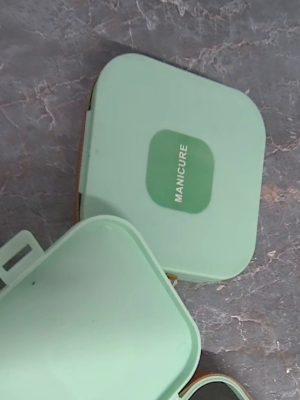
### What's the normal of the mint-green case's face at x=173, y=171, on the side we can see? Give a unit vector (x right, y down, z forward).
(0.34, -0.26, -0.90)

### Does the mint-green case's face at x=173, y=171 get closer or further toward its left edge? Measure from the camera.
closer

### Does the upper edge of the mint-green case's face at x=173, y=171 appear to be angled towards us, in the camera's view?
no

